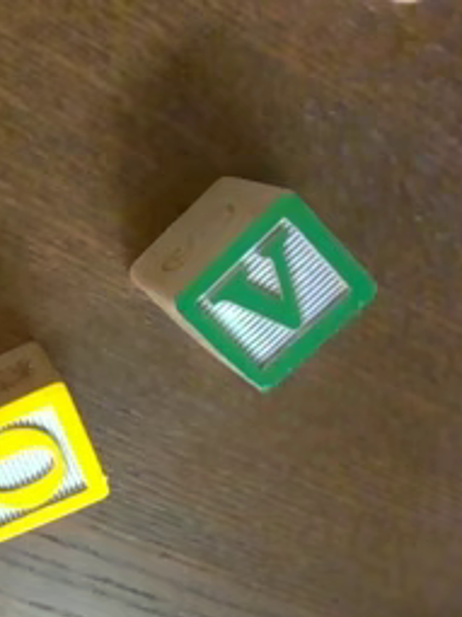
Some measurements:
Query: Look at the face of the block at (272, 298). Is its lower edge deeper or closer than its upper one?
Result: deeper
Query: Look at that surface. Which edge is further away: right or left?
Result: right
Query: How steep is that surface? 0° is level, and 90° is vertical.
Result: 0°
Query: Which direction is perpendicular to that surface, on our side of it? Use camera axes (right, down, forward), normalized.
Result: [0.37, 0.25, -0.89]
